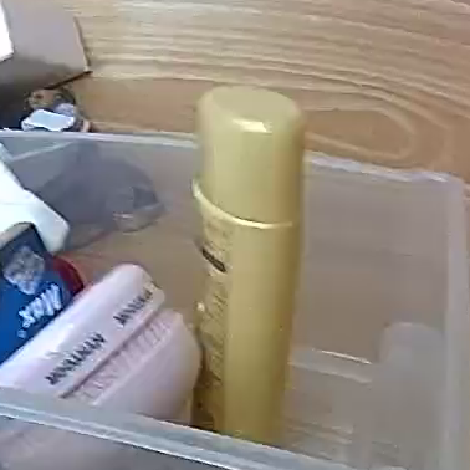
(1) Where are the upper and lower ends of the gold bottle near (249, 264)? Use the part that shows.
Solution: (251, 87) and (242, 442)
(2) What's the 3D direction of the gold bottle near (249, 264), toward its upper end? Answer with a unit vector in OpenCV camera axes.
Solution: (0.02, -0.93, -0.36)
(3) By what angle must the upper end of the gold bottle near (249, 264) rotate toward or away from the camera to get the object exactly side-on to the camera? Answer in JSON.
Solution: {"turn": "away", "degrees": 25}
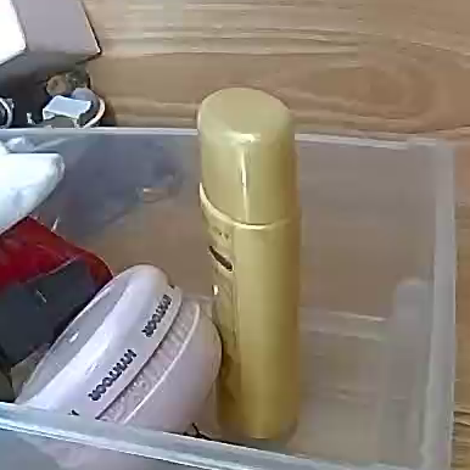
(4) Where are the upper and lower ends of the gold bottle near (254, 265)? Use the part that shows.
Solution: (241, 87) and (261, 443)
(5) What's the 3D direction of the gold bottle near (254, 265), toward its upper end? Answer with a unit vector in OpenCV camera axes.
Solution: (-0.06, -0.90, -0.42)
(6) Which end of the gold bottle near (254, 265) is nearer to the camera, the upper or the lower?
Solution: upper
